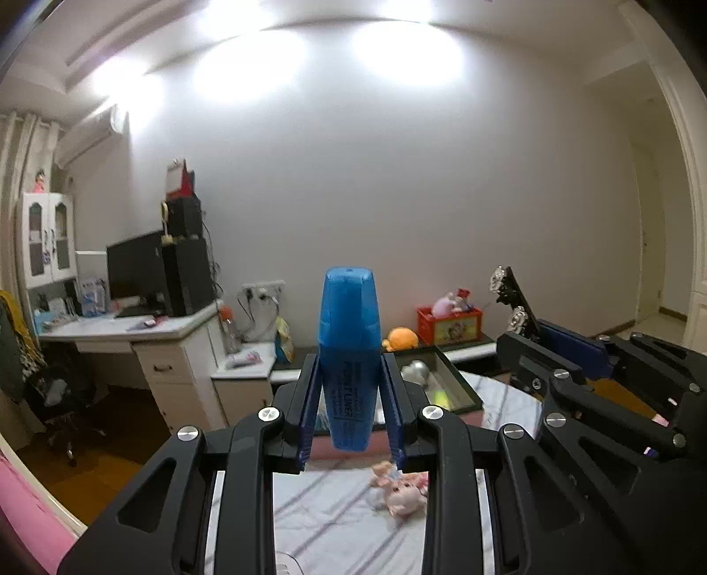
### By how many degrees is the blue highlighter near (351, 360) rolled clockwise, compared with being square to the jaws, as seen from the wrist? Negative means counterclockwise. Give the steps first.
Ends: upper (351, 267); lower (350, 451)
Axis, lower to upper (right, down, forward): x=0.01, y=-0.97, z=-0.23
Fingers: x=-0.03, y=-0.25, z=0.97
Result: 0

